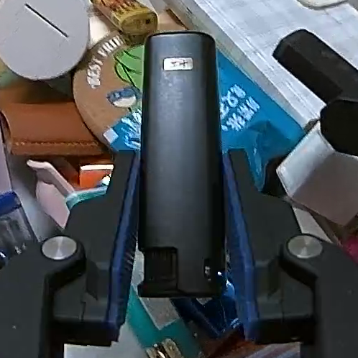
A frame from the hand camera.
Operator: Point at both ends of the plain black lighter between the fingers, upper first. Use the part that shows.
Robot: <182, 32> and <184, 297>
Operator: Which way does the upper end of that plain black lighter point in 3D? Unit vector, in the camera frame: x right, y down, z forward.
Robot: (0.00, -0.96, 0.27)
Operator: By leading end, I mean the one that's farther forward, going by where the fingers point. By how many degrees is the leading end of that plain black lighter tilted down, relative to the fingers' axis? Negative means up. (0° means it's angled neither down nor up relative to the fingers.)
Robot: -42
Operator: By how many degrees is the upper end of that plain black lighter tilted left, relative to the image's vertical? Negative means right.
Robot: 0
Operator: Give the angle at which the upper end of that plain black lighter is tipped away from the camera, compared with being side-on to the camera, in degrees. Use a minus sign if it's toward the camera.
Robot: 19
